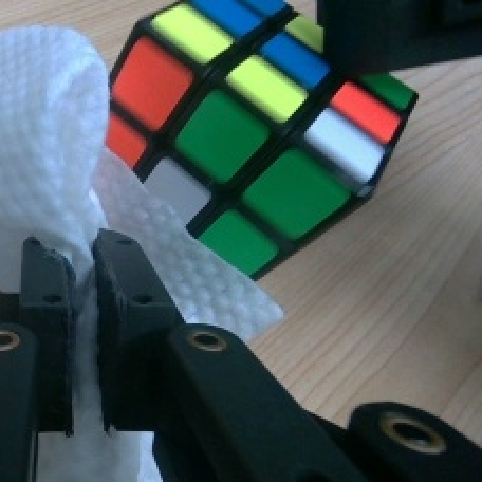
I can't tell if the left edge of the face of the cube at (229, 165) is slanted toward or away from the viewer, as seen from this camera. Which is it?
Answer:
away
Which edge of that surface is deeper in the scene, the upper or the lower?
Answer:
lower
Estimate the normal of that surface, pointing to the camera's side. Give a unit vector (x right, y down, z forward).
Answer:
(-0.42, 0.48, -0.77)
